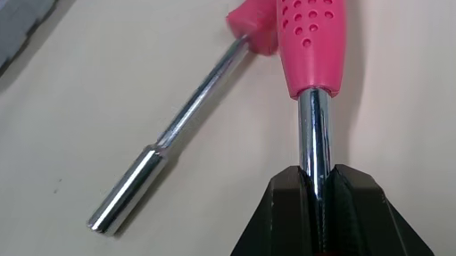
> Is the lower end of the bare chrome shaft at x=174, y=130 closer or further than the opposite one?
Closer
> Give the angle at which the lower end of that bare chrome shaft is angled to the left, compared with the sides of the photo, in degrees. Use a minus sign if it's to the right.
38
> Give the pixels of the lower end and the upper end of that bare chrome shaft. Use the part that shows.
x=95, y=231 and x=246, y=37
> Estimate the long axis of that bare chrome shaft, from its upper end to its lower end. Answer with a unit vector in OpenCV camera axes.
[-0.57, 0.79, -0.25]
